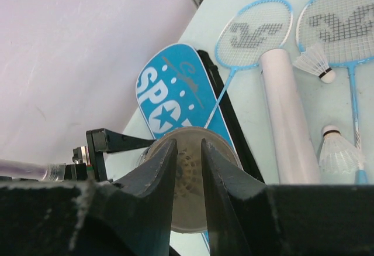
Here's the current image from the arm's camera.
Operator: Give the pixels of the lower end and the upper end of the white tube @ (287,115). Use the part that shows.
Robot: (300,185) and (274,49)
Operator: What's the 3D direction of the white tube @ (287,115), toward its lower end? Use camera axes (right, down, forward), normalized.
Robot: x=-0.02, y=0.91, z=-0.41
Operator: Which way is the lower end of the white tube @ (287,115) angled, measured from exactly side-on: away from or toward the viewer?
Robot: Toward the viewer
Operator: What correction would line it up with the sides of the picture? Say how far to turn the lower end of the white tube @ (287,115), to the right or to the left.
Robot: Turn it 11° to the left
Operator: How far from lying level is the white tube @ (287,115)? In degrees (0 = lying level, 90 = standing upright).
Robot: 3°
